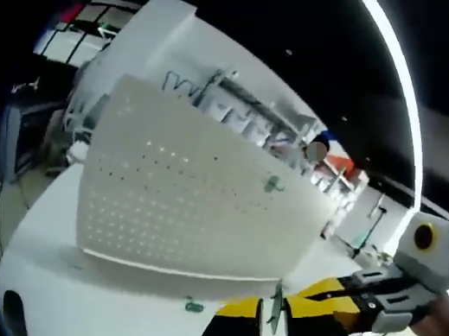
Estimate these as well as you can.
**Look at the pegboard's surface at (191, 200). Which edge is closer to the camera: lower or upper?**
Upper.

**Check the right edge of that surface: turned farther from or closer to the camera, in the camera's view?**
Farther.

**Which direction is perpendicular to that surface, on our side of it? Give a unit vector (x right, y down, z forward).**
x=0.30, y=0.30, z=-0.90

